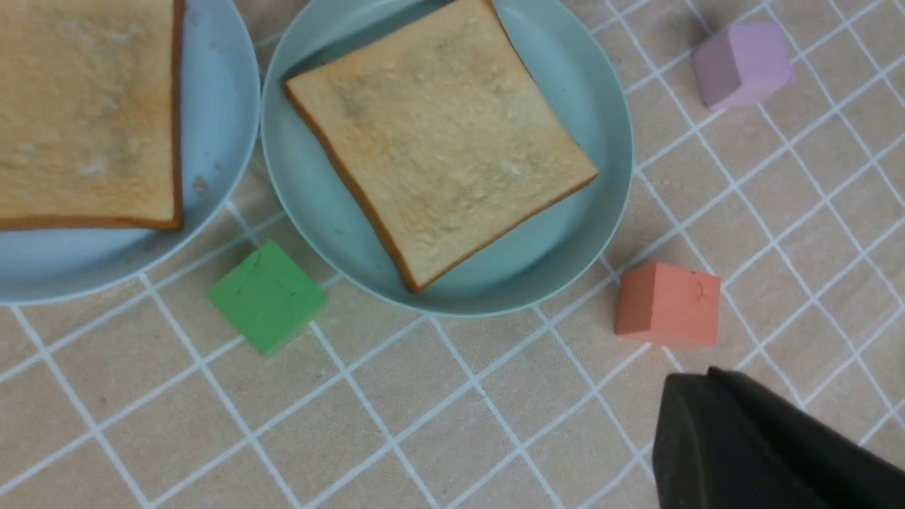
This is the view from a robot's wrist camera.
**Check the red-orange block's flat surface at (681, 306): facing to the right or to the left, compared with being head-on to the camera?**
Right.

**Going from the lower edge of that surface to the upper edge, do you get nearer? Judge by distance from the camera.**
No.

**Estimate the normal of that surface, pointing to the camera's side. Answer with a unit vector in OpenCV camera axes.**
(0.23, -0.20, -0.95)

